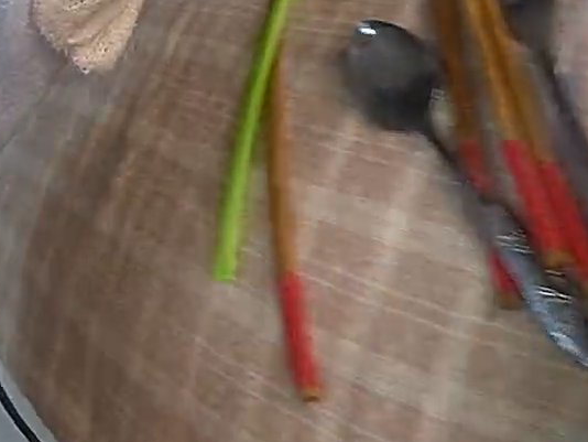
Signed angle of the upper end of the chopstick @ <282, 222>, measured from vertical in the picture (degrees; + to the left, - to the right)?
5
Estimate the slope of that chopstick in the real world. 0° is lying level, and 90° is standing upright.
0°
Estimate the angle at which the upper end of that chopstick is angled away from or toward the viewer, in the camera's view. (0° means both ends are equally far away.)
Away by 31°
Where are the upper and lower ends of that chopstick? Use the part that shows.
<276, 42> and <310, 401>
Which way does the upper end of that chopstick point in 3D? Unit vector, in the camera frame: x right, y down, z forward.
(-0.09, -0.87, 0.49)
